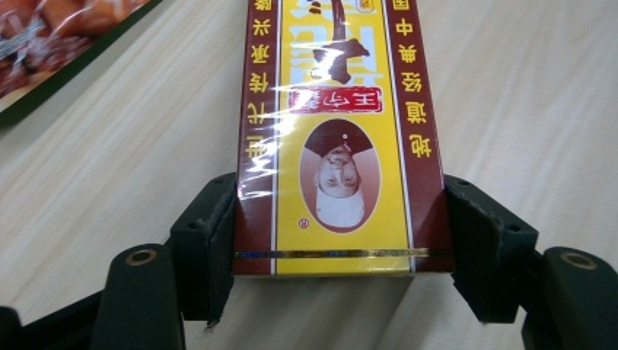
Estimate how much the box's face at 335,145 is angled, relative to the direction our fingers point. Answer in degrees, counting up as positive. 37
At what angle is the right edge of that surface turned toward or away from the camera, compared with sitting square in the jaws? 1 deg toward
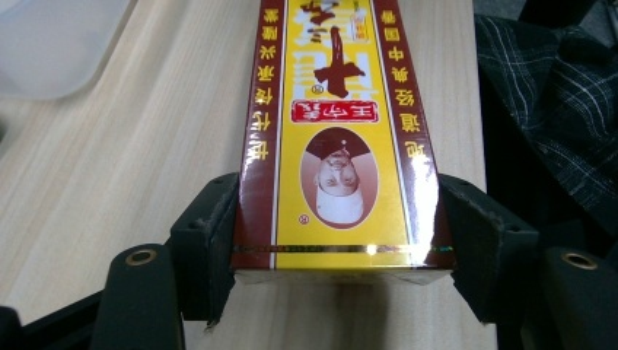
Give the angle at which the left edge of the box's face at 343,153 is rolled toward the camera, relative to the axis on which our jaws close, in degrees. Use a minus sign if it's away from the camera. 0
